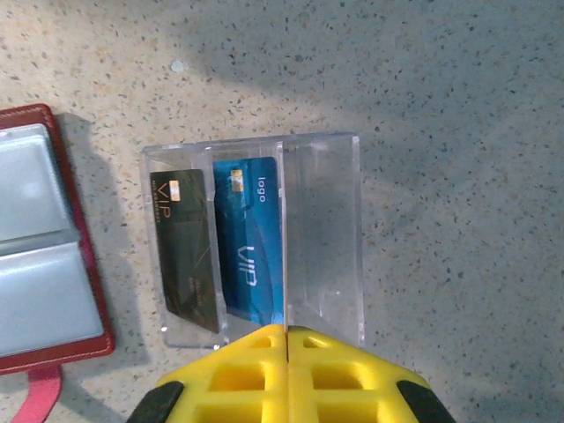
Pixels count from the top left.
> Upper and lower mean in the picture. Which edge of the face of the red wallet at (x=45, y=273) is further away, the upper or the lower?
lower
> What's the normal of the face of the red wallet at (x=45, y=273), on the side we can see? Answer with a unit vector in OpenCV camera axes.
x=0.06, y=0.18, z=-0.98
